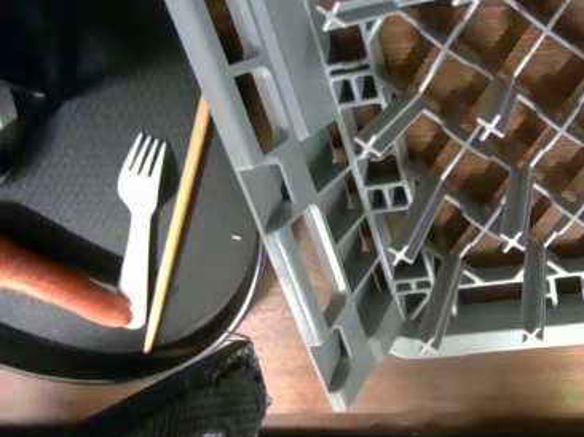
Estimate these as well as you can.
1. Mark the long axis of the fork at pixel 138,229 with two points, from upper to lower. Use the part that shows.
143,133 and 133,328
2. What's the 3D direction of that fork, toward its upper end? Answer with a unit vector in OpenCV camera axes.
[0.14, -0.81, -0.57]
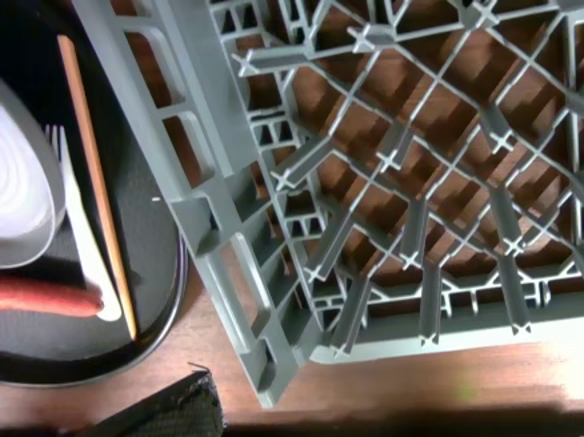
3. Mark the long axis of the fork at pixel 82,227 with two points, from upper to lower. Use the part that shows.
51,125 and 110,321
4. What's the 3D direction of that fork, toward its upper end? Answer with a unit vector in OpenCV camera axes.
[-0.05, -0.92, -0.39]
